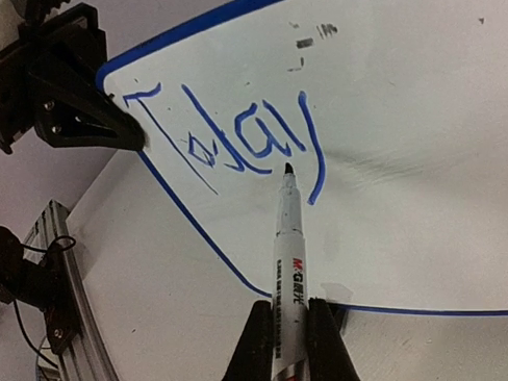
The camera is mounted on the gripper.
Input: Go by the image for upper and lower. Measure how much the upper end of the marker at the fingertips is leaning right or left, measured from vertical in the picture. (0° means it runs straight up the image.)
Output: 1 degree right
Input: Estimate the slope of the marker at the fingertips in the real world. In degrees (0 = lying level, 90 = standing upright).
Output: 17 degrees
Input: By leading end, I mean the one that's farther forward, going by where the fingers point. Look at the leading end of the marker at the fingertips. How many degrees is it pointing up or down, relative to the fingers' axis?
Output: 5 degrees up
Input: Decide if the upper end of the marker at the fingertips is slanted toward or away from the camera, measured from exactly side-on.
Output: away
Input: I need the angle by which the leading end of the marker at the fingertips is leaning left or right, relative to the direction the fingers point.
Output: 1 degree right
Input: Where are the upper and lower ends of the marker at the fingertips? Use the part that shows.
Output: [290, 163] and [287, 380]
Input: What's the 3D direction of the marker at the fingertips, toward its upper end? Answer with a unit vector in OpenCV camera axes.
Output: x=0.09, y=-0.65, z=0.76
